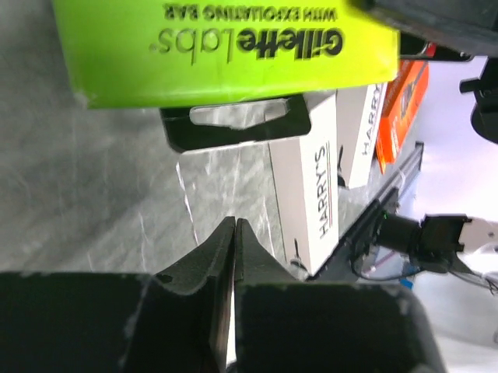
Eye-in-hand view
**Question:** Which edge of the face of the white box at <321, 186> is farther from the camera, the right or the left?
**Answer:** Right.

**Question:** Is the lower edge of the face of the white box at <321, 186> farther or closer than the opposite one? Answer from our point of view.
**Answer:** Farther.

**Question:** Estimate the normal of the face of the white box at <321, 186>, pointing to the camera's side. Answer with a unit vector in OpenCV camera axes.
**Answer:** [0.73, 0.24, -0.64]

